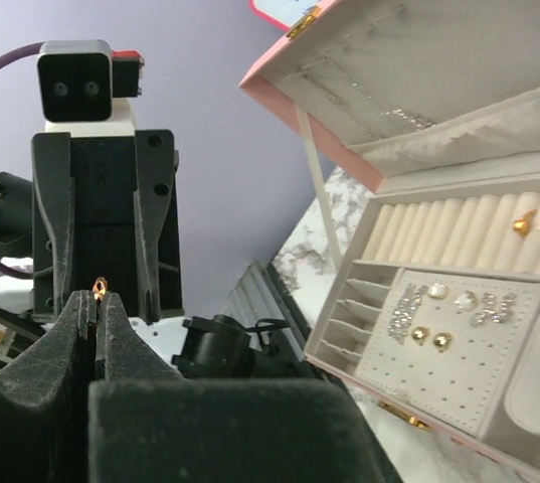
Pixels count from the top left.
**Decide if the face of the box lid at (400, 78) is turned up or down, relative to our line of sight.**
Down.

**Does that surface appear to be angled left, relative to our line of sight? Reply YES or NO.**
YES

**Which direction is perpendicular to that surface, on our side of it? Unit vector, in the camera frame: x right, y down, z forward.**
x=-0.52, y=0.82, z=-0.24

